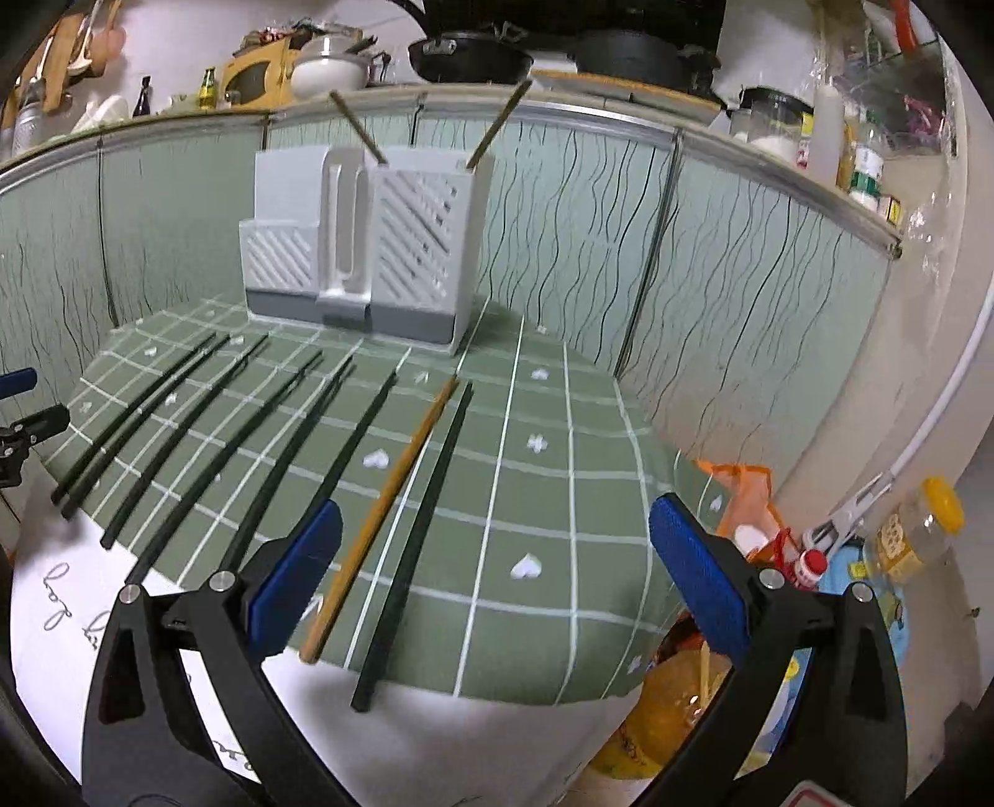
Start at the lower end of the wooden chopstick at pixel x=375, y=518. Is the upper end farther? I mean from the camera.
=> yes
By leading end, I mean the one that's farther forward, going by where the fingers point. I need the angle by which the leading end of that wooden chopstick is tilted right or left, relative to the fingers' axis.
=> right by 13°
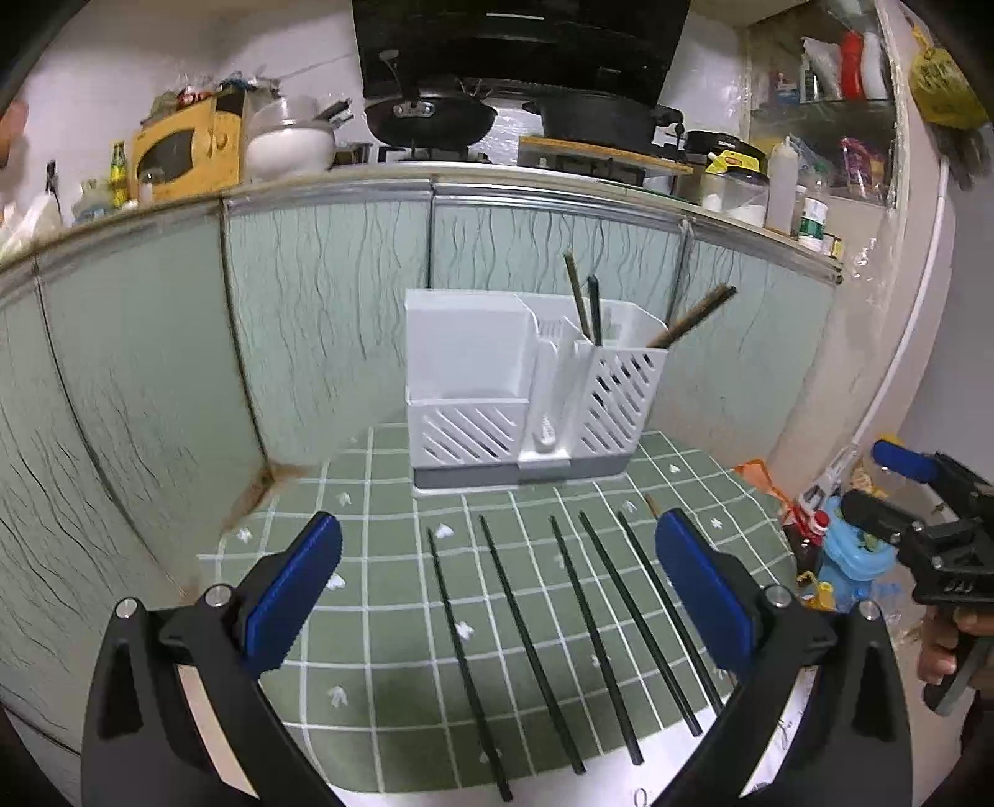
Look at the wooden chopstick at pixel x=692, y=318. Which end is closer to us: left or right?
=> right
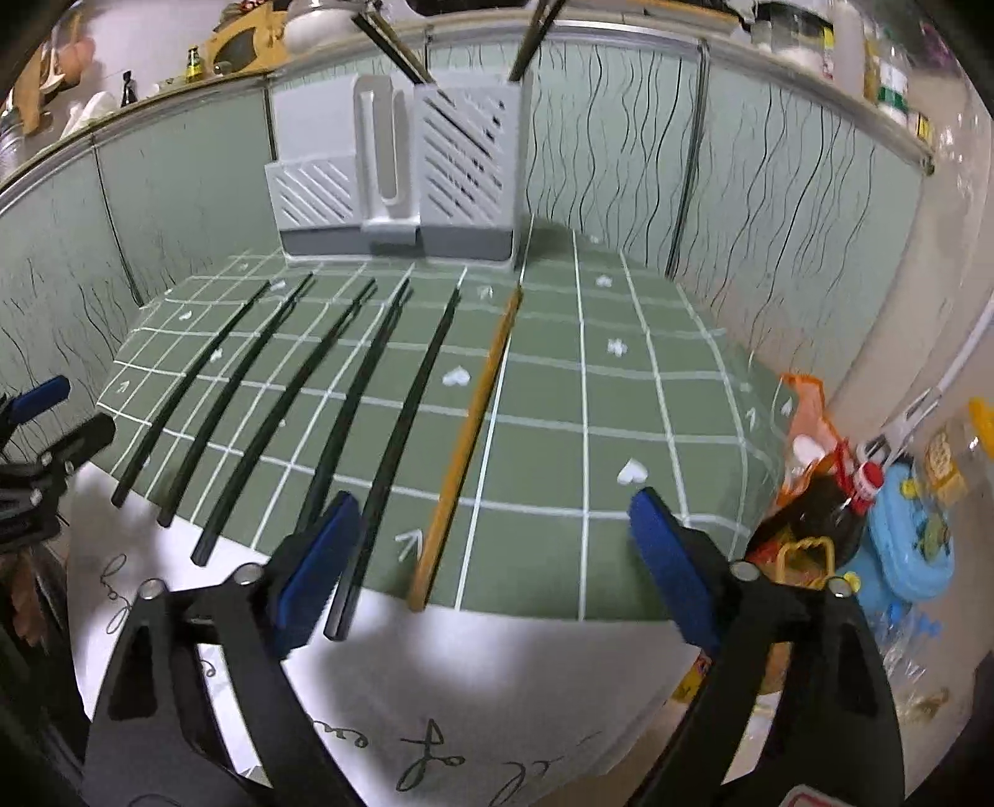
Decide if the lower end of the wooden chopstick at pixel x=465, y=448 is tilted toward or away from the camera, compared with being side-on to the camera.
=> toward
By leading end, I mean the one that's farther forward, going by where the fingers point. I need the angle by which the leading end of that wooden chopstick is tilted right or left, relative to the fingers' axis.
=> right by 14°
